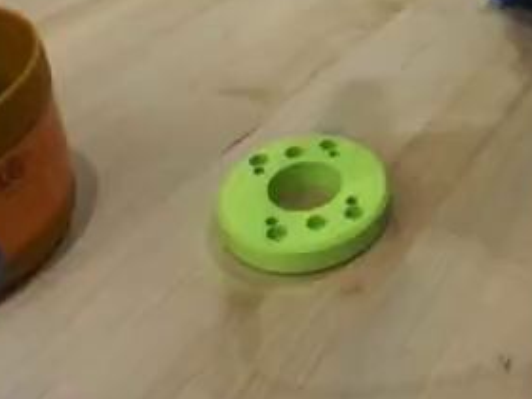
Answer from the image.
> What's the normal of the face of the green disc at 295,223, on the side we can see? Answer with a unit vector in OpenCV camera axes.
[-0.15, -0.71, -0.69]
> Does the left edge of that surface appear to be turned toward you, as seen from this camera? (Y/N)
N
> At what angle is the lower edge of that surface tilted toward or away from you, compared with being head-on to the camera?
toward by 44 degrees
